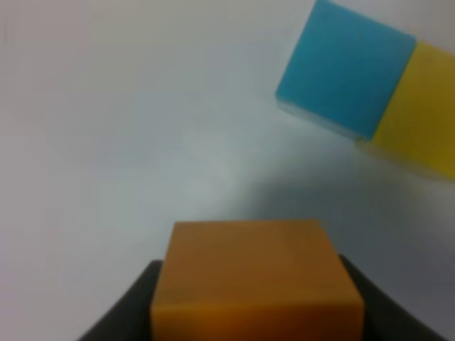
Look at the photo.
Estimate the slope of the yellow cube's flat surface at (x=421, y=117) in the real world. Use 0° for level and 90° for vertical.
3°

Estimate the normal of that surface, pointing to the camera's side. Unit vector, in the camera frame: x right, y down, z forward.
(-0.11, 0.05, -0.99)

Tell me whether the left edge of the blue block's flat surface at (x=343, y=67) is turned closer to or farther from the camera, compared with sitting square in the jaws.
farther from the camera

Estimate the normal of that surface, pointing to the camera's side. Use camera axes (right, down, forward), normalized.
(-0.14, 0.04, -0.99)

